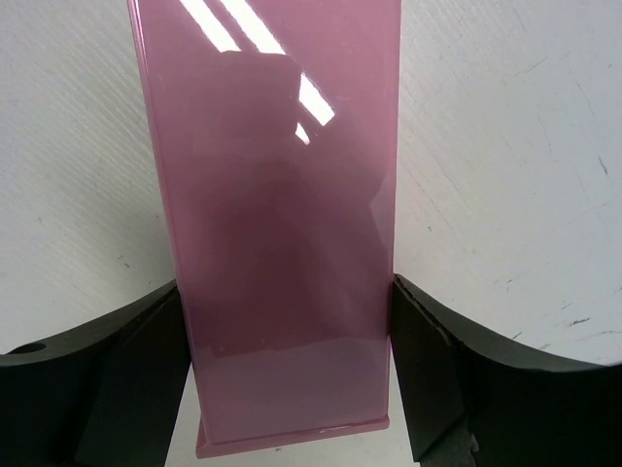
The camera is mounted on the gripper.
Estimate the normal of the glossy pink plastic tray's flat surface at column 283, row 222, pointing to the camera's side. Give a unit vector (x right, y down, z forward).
[0.15, 0.31, -0.94]
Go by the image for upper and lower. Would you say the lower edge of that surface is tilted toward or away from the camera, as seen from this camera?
Away
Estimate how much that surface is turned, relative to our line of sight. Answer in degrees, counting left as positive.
-5
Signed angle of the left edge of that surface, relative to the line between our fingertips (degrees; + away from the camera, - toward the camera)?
-9
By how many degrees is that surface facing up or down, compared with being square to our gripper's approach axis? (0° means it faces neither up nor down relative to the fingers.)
Up by 32°
